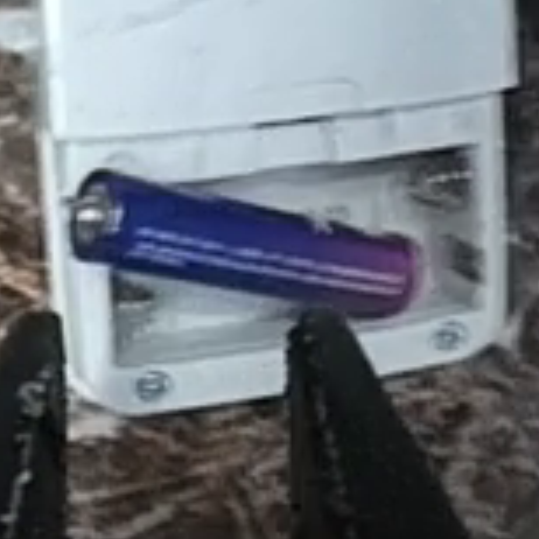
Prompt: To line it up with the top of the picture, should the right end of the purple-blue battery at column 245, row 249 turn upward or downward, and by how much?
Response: turn it up by 13 degrees

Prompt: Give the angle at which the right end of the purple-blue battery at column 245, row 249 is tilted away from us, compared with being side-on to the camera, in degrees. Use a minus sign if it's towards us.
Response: 28

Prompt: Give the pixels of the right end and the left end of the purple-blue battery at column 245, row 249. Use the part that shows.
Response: column 420, row 285 and column 71, row 206

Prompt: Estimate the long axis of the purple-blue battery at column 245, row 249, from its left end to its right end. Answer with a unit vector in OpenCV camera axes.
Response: [0.86, 0.19, 0.48]

